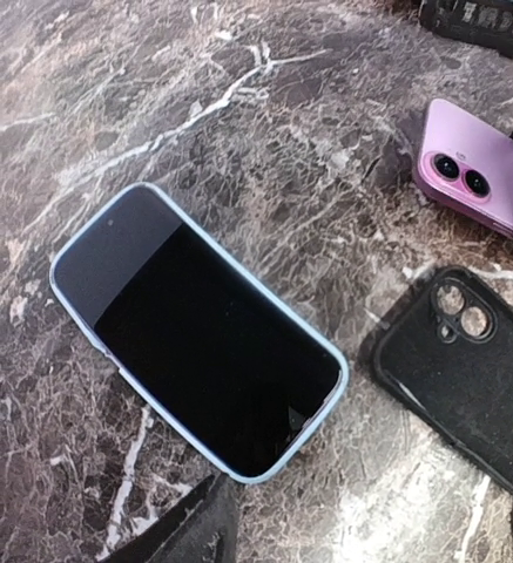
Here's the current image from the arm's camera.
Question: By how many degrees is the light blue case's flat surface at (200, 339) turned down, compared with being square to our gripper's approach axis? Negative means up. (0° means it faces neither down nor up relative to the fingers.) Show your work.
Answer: Normal (right, down, forward): [-0.05, -0.30, -0.95]
Fingers: [0.25, -0.40, 0.88]
Result: -41

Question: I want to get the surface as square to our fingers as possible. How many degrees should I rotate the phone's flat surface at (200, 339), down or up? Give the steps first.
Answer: Normal (right, down, forward): [-0.04, -0.30, -0.95]
Fingers: [0.25, -0.40, 0.88]
Result: turn it down by 41 deg

